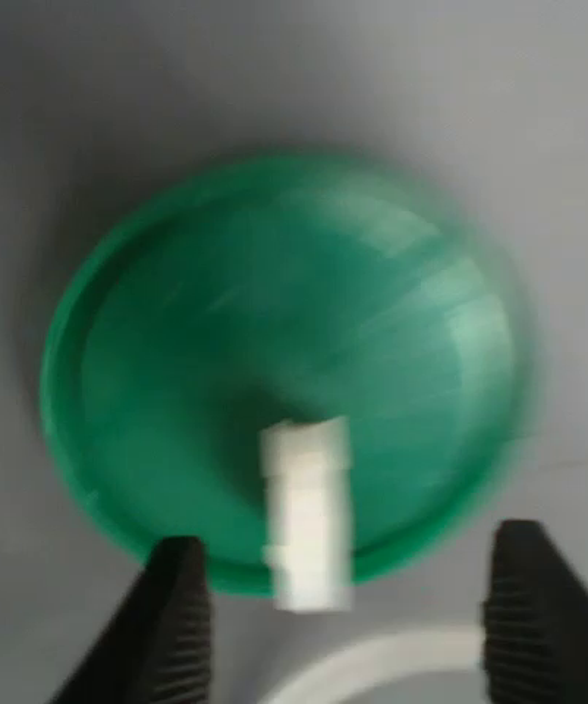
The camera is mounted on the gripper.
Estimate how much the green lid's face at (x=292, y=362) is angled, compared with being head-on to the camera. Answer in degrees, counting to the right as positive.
0
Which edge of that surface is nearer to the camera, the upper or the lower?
the upper edge
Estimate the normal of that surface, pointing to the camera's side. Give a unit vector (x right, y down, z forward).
x=0.00, y=0.47, z=-0.88
